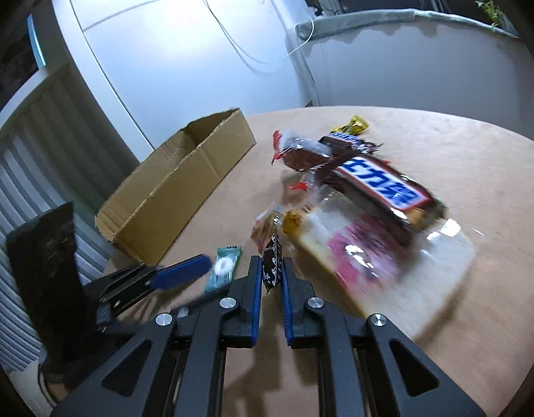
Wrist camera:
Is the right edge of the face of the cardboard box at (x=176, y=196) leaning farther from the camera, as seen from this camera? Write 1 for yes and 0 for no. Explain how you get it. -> Normal (right, down, forward): x=0.83, y=0.18, z=-0.53
Result: 1
